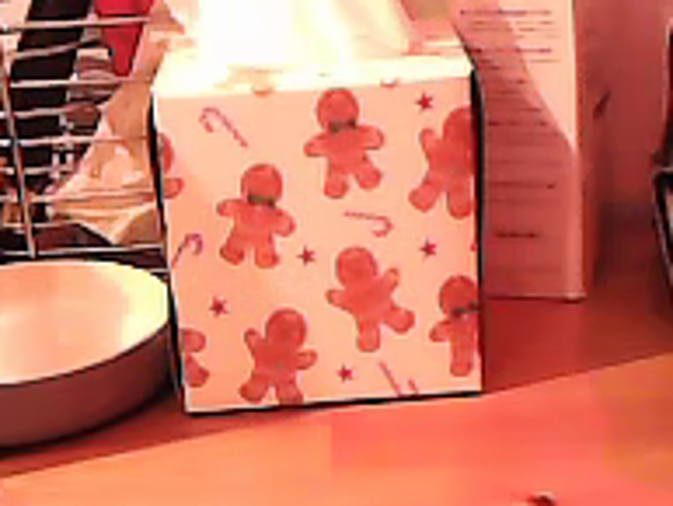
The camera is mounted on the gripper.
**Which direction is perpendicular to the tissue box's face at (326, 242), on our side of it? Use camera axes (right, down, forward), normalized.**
[0.00, 0.34, -0.94]

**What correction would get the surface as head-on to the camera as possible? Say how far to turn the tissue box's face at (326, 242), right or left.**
Turn it 1° right.

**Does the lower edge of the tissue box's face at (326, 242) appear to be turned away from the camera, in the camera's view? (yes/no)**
Yes.

